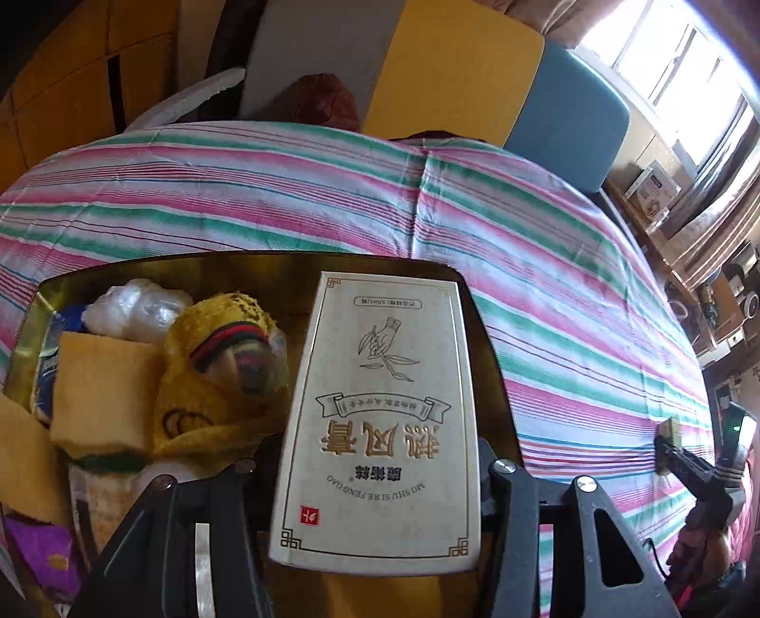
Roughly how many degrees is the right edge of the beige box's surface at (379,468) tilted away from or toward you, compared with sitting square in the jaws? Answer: 0°
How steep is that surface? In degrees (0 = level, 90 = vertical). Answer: 18°
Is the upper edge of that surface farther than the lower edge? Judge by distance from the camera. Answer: Yes
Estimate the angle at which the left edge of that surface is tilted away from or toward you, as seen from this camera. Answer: 2° toward
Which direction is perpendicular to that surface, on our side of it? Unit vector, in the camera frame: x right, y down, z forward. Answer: [0.03, -0.68, -0.73]
